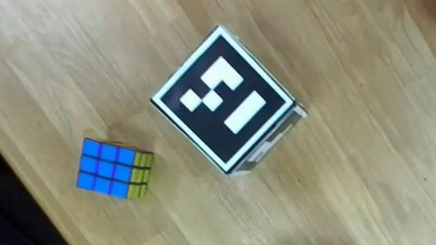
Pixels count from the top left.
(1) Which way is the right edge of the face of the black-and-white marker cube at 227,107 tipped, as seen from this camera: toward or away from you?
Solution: toward
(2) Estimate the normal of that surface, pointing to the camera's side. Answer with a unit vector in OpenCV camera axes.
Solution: x=-0.22, y=-0.05, z=-0.97
